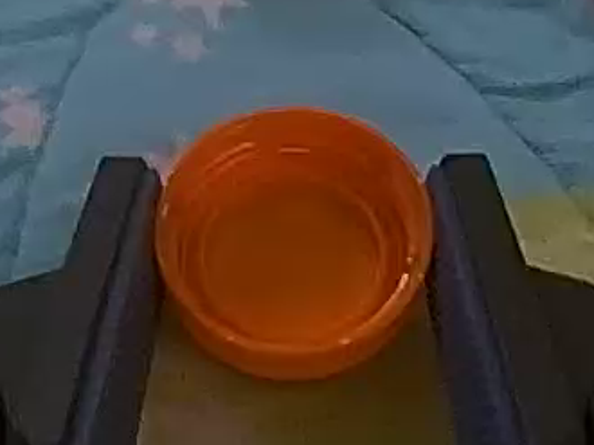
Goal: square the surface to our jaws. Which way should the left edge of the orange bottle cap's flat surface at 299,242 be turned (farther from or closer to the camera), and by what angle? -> turn it 6° farther from the camera
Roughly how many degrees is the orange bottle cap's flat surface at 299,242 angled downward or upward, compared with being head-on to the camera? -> 4° upward
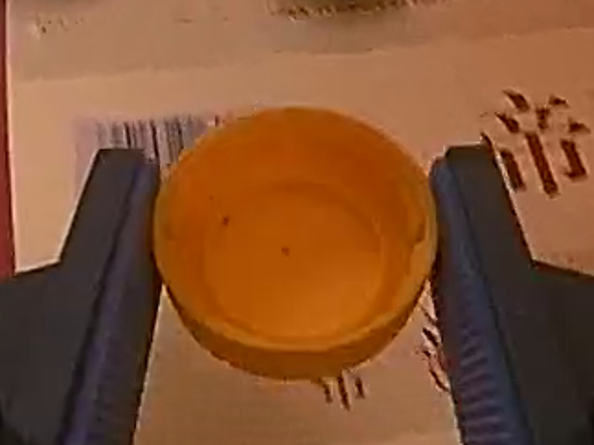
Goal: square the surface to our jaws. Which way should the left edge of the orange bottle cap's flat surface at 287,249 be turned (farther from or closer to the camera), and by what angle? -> turn it 6° farther from the camera
